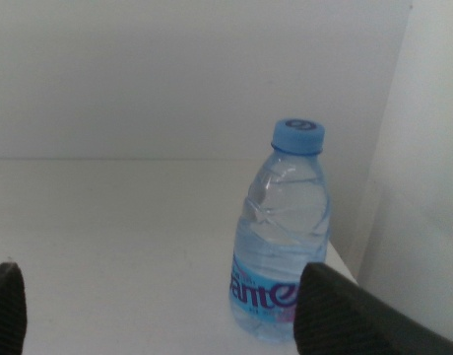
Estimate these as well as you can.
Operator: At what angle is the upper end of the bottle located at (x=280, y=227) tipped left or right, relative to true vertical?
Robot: Right by 3 degrees
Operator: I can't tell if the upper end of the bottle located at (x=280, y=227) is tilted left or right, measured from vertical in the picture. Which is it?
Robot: Right
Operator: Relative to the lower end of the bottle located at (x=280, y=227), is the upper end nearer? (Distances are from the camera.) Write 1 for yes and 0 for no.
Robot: 1
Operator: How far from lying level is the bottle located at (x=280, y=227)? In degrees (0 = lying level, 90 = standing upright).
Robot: 82 degrees
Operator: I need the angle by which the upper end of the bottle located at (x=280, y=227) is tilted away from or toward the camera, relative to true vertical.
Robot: Away by 7 degrees
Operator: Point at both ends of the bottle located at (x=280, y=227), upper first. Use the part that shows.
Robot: (x=304, y=120) and (x=256, y=338)
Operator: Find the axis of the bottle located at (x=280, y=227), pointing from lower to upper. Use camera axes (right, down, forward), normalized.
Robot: (0.16, -0.94, -0.31)
